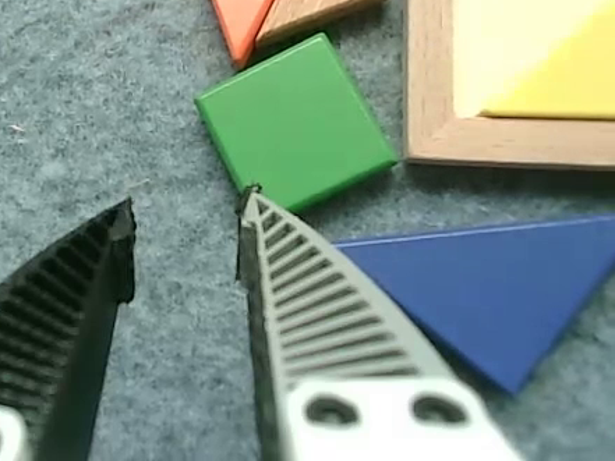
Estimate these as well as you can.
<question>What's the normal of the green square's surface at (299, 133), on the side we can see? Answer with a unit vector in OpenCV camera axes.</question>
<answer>[0.01, -0.06, -1.00]</answer>
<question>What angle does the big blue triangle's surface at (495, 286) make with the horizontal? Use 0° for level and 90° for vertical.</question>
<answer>1 deg</answer>
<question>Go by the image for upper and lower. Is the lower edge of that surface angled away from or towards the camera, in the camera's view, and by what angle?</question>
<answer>0 deg</answer>
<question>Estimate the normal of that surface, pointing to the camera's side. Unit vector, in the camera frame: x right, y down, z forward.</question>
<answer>[0.00, -0.07, -1.00]</answer>
